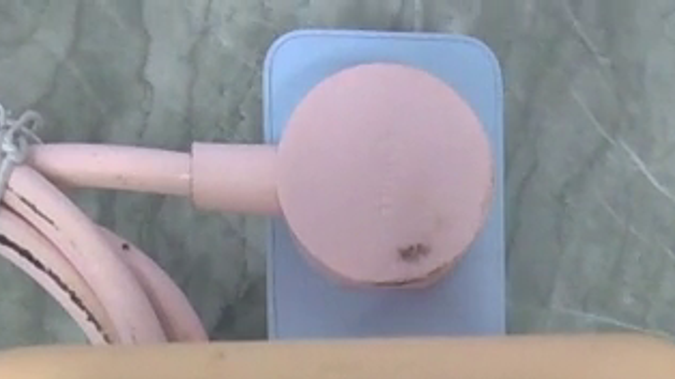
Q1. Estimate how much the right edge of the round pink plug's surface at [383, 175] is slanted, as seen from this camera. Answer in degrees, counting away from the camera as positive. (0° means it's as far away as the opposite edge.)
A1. 5

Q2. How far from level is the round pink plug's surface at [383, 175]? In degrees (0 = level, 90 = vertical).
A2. 2°.

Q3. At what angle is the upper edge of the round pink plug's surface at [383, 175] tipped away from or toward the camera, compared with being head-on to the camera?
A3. Away from the camera by 17°.

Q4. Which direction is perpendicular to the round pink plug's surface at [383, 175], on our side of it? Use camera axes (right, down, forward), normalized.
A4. [0.04, -0.28, -0.96]

